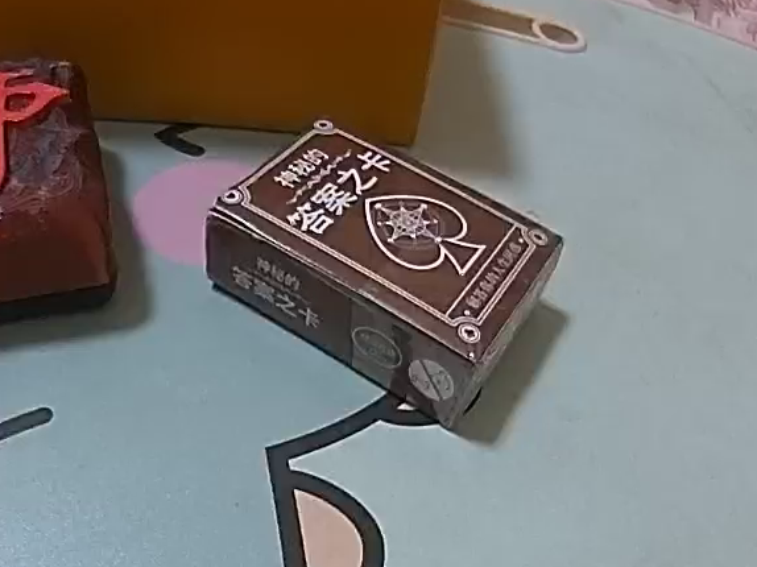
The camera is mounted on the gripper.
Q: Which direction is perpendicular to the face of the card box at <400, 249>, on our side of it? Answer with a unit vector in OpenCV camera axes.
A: (0.17, -0.67, -0.72)
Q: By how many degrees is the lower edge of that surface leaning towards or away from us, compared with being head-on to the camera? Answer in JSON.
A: {"direction": "towards", "degrees": 45}
